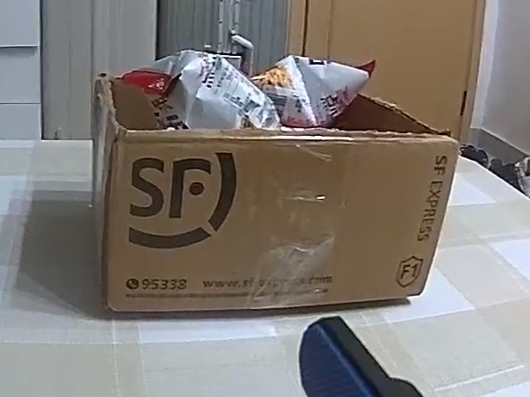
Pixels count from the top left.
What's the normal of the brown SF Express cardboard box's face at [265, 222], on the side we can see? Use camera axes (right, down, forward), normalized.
[0.28, 0.41, -0.87]
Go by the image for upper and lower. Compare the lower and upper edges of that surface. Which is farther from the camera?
the lower edge
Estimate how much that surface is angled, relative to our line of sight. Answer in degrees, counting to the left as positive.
-18
